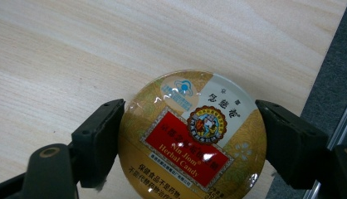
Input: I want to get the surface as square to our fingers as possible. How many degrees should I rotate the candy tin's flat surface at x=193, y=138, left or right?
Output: Turn it right by 2 degrees
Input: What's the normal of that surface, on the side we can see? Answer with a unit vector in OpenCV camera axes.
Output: (-0.02, 0.05, -1.00)
